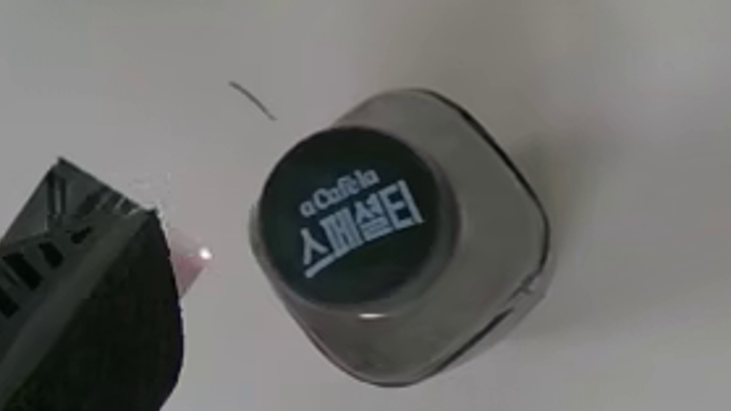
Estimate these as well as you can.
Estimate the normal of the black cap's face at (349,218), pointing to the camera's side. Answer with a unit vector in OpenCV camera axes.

(-0.22, -0.10, -0.97)

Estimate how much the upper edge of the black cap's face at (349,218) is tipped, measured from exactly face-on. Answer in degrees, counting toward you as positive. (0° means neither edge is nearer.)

-5

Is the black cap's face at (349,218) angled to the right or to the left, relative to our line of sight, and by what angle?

14° to the left

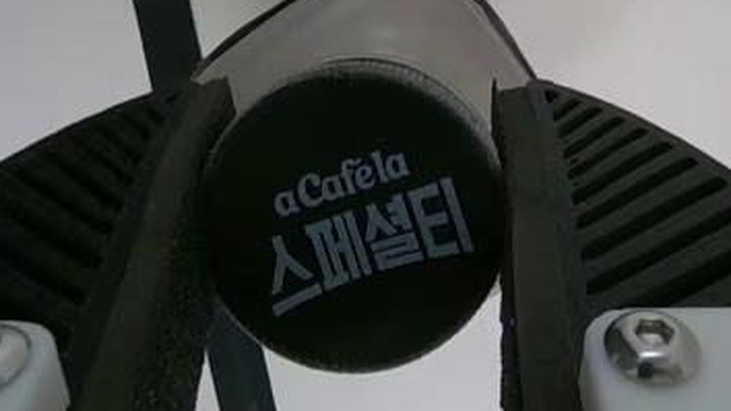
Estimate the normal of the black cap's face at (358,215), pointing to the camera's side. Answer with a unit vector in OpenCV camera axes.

(-0.12, 0.34, -0.93)

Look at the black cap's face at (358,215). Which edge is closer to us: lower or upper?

The upper edge

